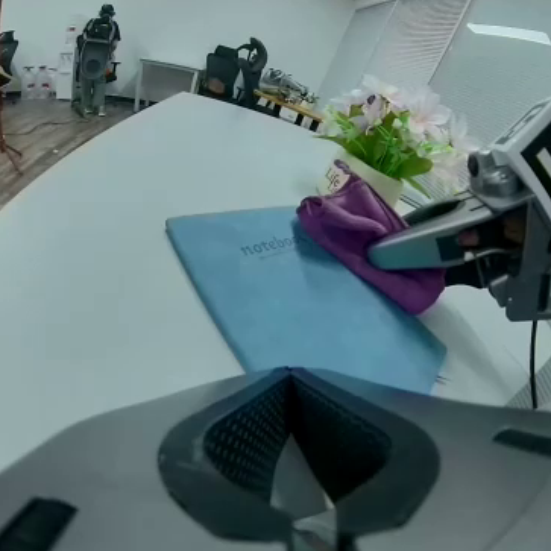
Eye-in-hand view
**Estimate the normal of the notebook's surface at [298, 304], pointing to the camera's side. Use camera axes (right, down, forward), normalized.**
(0.32, -0.64, -0.70)

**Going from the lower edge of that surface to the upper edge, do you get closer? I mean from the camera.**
no

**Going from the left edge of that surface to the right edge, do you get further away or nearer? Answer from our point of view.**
further away

